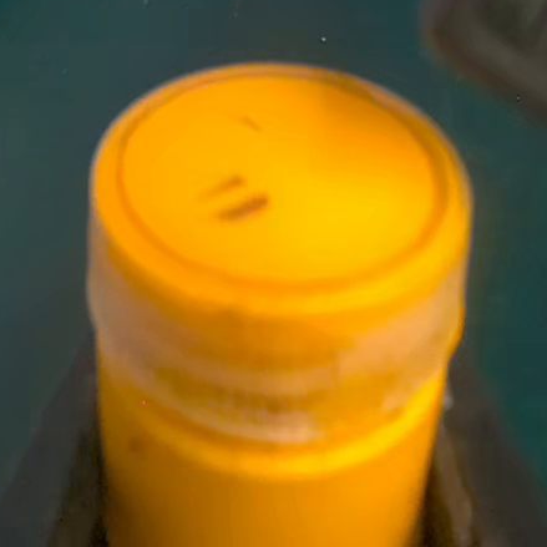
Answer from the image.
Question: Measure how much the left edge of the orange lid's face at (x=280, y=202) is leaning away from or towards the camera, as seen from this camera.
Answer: 2 deg towards the camera

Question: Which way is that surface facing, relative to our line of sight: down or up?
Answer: up

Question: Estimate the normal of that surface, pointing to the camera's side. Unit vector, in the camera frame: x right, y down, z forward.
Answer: (0.03, -0.64, -0.77)

